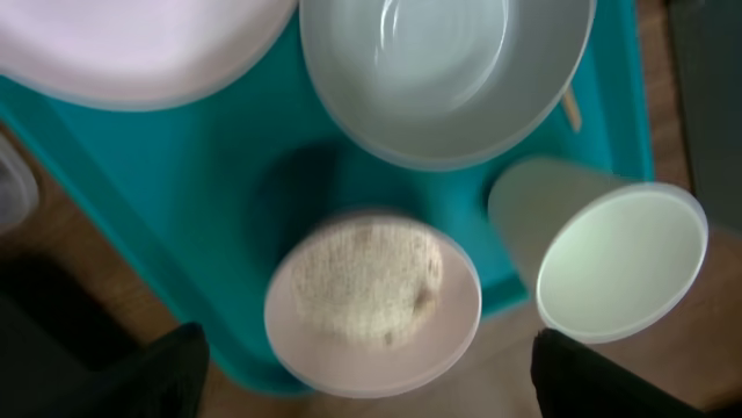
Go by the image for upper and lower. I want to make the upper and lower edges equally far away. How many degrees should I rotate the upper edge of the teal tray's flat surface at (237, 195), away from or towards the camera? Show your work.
Normal (right, down, forward): [0.09, 0.39, -0.91]
Result: turn it 22 degrees away from the camera
